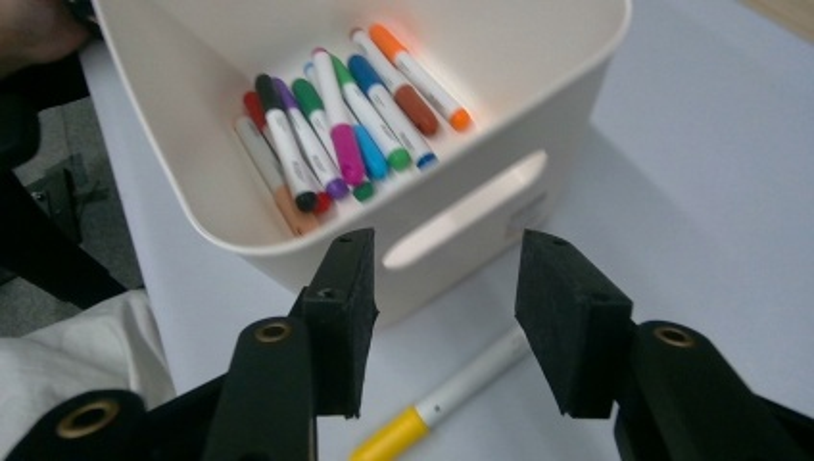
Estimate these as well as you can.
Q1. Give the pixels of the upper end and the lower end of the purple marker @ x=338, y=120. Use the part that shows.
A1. x=317, y=48 and x=357, y=185

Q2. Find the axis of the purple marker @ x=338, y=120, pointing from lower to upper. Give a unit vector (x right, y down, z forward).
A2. (-0.28, -0.81, 0.51)

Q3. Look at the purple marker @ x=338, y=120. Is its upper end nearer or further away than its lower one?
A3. Further away

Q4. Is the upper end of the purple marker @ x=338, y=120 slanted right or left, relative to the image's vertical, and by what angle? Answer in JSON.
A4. {"direction": "left", "degrees": 16}

